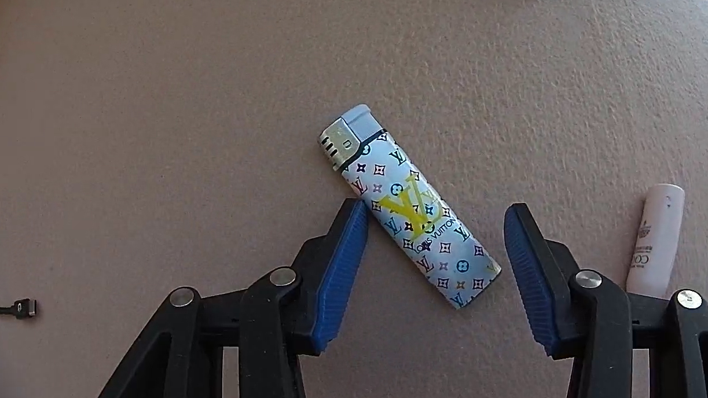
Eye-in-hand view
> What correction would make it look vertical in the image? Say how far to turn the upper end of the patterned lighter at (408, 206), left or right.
Turn it right by 39 deg.
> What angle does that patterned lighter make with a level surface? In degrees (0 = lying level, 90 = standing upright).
1 deg.
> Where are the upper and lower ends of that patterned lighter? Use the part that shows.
(339, 116) and (480, 293)
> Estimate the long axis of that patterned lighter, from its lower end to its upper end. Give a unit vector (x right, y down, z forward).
x=-0.60, y=-0.80, z=0.10
